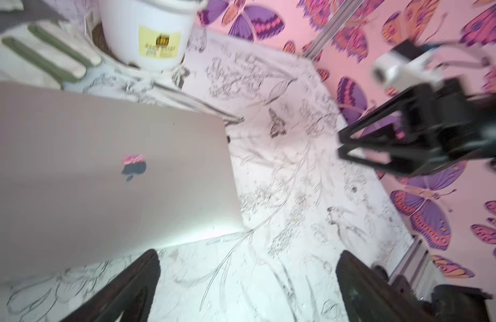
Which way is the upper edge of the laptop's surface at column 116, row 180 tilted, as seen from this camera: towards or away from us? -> Away
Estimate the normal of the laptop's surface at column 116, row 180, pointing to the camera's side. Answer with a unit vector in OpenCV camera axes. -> (0.48, -0.44, -0.76)
